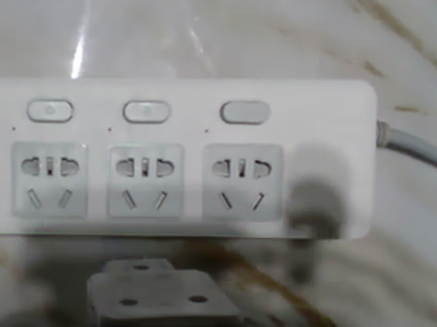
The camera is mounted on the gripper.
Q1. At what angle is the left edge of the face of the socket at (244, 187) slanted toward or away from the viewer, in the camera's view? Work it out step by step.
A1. Normal (right, down, forward): (0.24, 0.04, -0.97)
Result: 16 degrees toward

